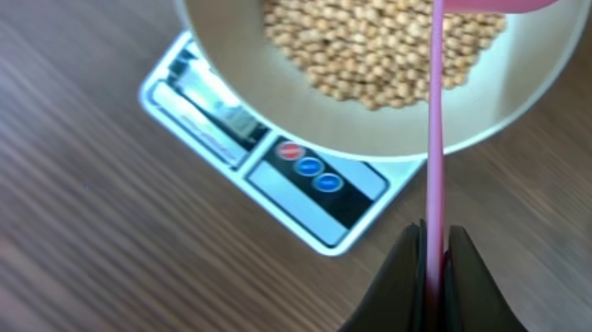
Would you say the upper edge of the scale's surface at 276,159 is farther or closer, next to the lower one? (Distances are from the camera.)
closer
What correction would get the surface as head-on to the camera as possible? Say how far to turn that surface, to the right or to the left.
turn it to the right by 21°
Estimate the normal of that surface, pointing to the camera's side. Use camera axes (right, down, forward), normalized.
[-0.30, 0.27, -0.91]
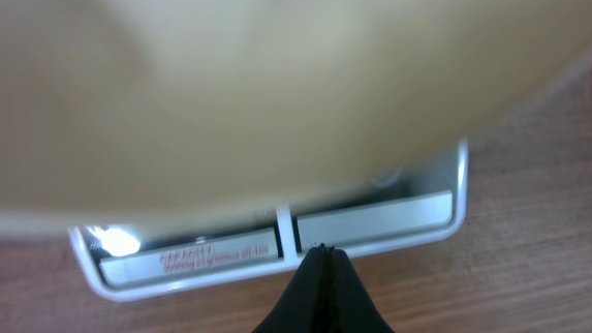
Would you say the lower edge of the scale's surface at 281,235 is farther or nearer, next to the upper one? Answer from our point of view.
farther
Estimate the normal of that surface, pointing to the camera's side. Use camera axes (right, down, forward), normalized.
[0.07, 0.35, -0.94]
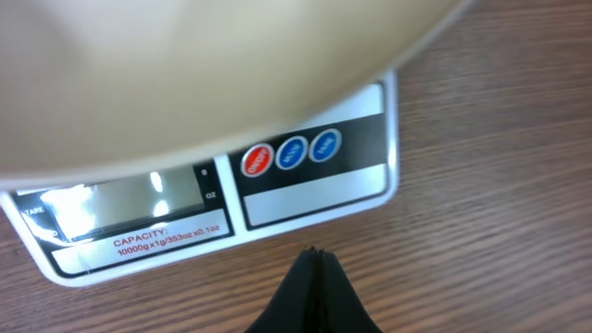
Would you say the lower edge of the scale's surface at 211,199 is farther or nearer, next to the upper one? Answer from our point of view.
farther
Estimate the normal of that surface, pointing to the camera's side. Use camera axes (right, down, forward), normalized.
[0.20, 0.37, -0.91]
